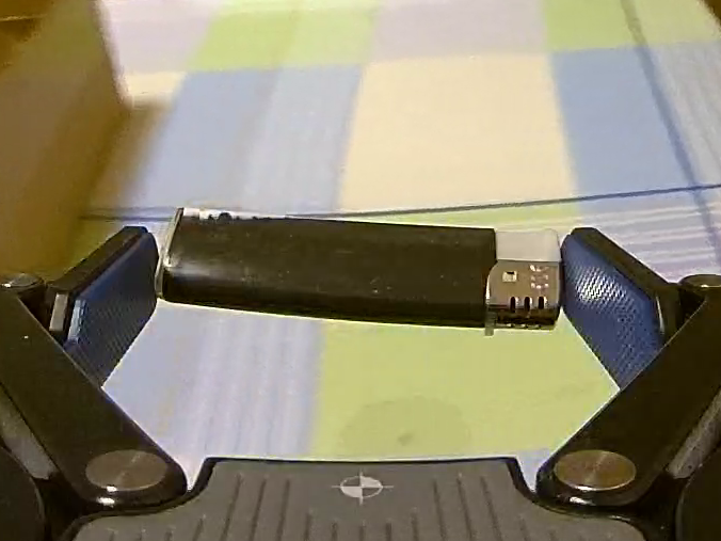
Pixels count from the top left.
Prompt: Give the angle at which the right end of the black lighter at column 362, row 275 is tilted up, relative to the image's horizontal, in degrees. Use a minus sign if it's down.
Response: -5

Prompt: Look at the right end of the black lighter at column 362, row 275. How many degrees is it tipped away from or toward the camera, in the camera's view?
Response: Toward by 6 degrees

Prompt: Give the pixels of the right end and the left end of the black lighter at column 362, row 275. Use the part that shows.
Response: column 561, row 287 and column 164, row 252

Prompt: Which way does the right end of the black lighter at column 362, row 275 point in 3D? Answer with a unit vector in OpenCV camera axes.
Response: [0.99, 0.09, -0.11]

